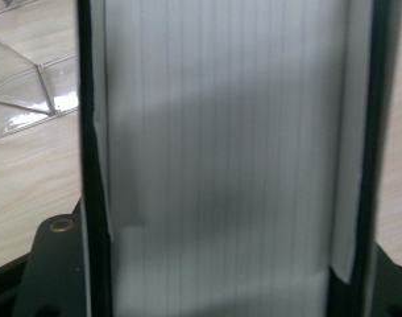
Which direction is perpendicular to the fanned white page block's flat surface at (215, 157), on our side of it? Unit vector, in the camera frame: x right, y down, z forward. (0.16, 0.14, -0.98)
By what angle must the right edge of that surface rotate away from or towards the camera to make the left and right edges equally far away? turn it towards the camera by 12 degrees
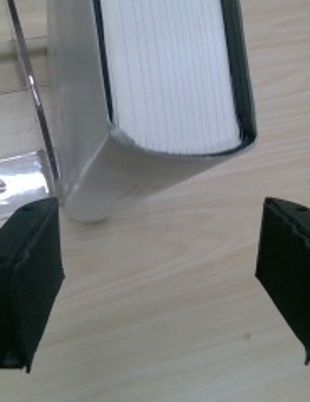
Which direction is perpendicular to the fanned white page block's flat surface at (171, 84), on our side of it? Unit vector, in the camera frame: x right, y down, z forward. (0.28, -0.14, -0.95)
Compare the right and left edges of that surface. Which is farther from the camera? right
